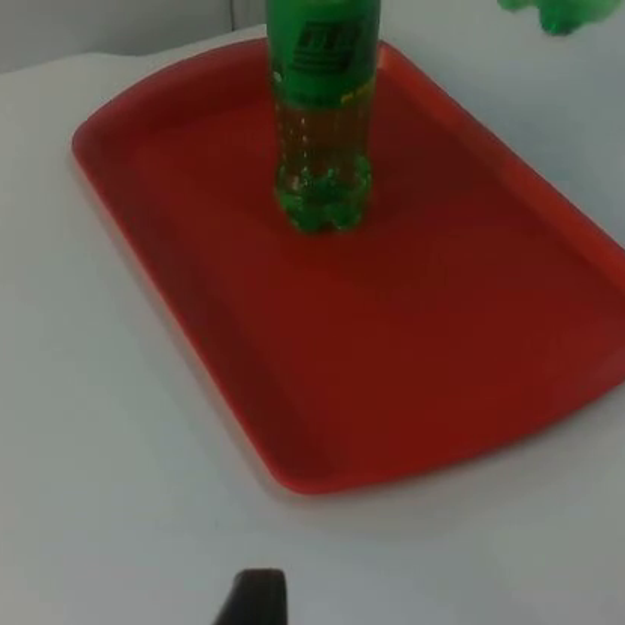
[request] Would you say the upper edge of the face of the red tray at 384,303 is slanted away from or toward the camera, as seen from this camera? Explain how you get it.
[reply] Normal (right, down, forward): [0.00, -0.70, -0.72]
Result: away
